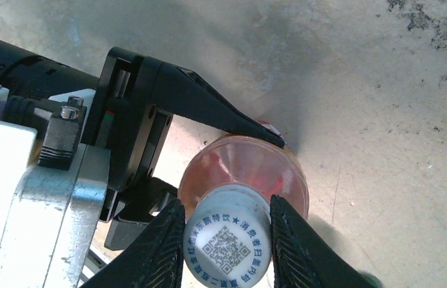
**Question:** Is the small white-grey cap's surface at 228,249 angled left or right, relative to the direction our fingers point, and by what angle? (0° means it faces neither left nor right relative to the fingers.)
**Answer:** 5 degrees left

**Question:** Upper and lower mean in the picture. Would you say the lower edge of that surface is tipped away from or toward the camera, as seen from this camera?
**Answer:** away

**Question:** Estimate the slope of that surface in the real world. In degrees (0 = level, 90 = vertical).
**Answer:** 5 degrees

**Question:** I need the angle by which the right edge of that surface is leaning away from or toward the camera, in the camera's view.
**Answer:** 5 degrees toward

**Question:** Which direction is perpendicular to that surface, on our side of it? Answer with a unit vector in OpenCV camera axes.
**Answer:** x=-0.10, y=0.10, z=-0.99

